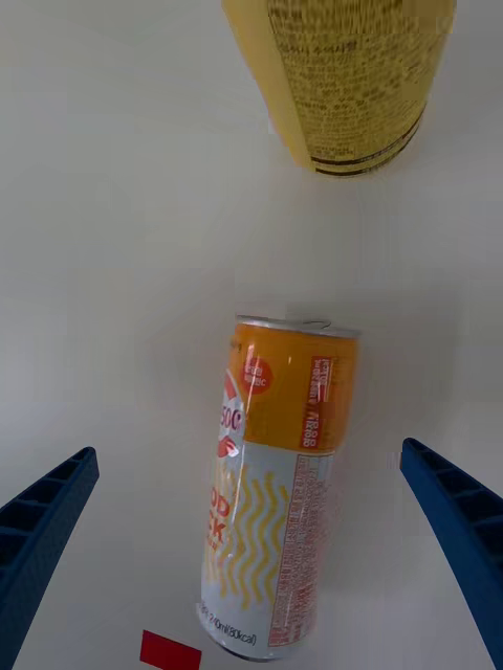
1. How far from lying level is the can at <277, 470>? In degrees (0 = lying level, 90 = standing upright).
0 degrees
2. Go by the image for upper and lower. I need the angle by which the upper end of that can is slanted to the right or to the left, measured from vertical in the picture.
right by 7 degrees
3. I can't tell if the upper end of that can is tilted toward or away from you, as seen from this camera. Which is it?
toward
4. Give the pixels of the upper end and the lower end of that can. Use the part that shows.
<297, 319> and <252, 660>
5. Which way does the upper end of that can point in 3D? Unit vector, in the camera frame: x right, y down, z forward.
[0.12, -0.99, -0.08]
